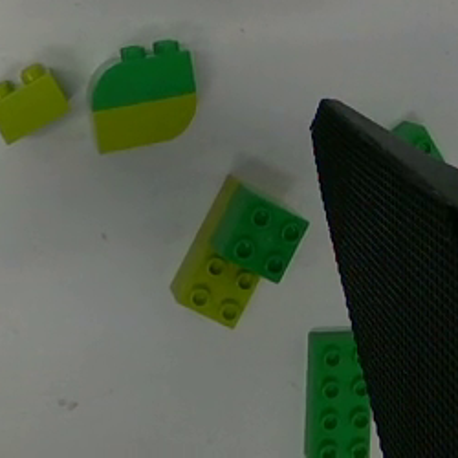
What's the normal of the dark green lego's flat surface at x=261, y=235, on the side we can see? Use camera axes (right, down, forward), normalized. [0.23, 0.26, -0.94]
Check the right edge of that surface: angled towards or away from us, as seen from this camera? away from us
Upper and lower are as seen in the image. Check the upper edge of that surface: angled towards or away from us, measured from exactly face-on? towards us
